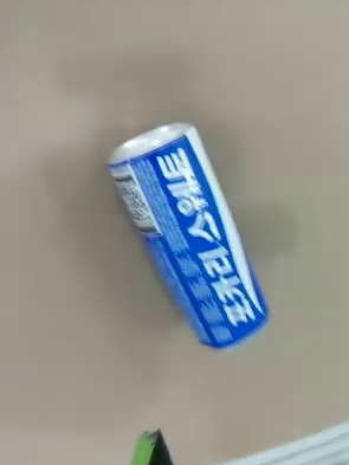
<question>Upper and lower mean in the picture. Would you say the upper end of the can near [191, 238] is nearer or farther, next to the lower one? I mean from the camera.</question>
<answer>nearer</answer>
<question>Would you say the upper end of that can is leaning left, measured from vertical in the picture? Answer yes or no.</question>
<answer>yes</answer>
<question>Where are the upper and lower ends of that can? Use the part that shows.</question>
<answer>[144, 133] and [239, 343]</answer>
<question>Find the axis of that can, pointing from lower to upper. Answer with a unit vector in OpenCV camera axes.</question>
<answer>[-0.41, -0.86, -0.30]</answer>
